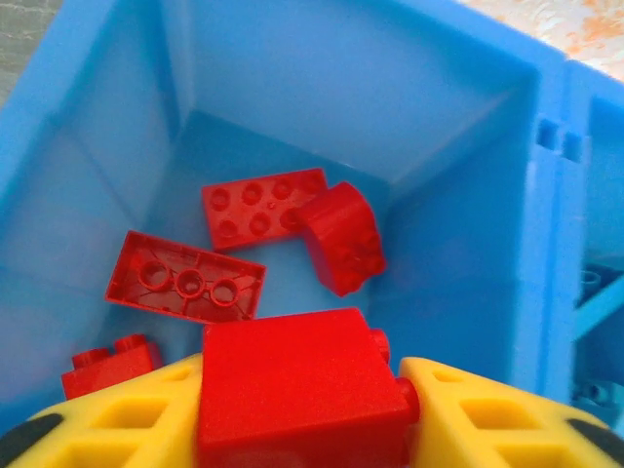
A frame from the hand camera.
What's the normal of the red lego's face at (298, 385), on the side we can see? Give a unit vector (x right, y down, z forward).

[0.04, -0.87, -0.49]

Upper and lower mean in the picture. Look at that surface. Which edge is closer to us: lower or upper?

Lower

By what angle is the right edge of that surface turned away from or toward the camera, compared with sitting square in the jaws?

3° away

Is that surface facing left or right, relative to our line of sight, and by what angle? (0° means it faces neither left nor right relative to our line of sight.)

1° right

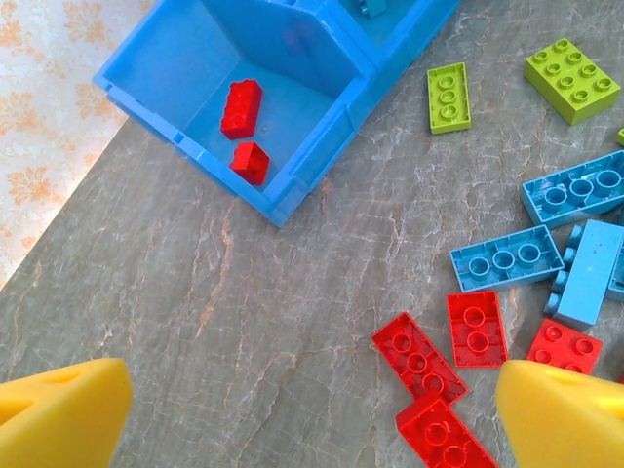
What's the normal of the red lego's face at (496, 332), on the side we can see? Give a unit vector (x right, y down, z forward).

[-0.38, -0.29, -0.88]

